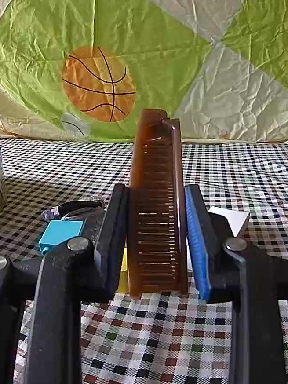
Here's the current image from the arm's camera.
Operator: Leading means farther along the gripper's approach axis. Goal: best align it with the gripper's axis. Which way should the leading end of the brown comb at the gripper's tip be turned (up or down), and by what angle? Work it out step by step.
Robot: Ends: upper (158, 109); lower (157, 297)
Axis, lower to upper (right, down, forward): [0.03, -0.91, 0.42]
Fingers: [0.03, -0.49, 0.87]
Result: turn it 36 degrees down
